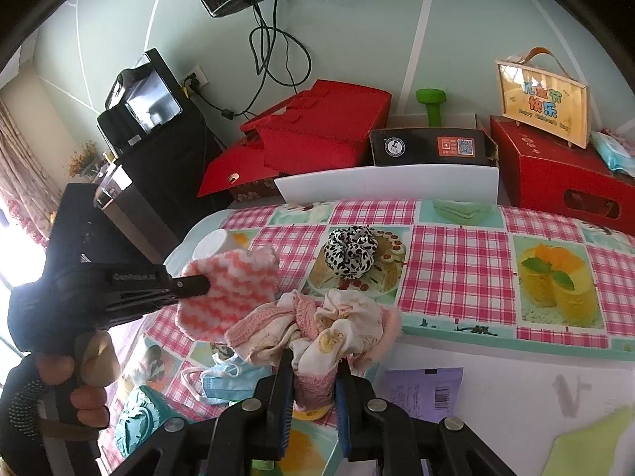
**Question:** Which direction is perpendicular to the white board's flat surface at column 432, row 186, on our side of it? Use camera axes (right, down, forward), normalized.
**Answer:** [-0.45, 0.49, -0.75]

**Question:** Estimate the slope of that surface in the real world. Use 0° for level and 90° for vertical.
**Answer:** 76 deg.

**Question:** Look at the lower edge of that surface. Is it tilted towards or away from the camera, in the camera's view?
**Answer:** Away.

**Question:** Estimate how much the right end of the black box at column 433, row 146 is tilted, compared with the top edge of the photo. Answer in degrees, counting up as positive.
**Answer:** 0

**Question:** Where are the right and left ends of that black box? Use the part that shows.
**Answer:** column 495, row 149 and column 371, row 150

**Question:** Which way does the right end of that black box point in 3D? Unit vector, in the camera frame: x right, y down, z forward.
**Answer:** [0.91, -0.04, -0.40]

